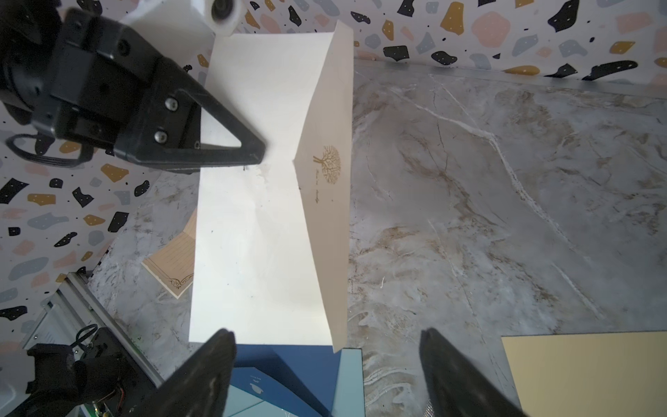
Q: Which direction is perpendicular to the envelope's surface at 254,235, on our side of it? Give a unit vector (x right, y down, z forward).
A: x=-0.11, y=0.00, z=-0.99
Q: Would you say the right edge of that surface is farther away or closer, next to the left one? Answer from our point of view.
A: closer
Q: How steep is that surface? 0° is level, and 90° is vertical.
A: 24°
